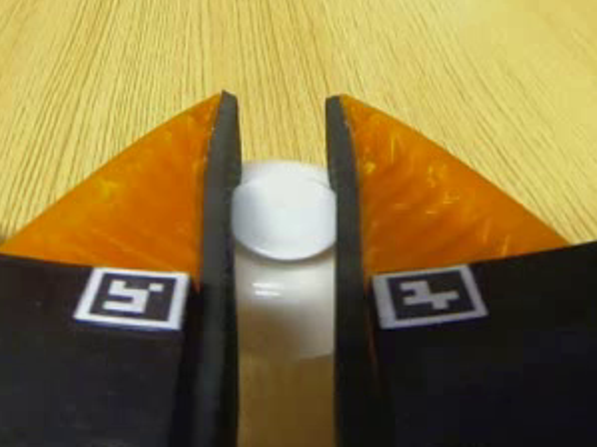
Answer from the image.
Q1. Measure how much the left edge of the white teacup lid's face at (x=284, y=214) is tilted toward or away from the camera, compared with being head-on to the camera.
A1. Away from the camera by 5 degrees

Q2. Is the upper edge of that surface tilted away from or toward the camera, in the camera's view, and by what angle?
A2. Away from the camera by 37 degrees

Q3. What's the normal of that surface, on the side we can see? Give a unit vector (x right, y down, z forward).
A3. x=-0.05, y=-0.59, z=-0.80

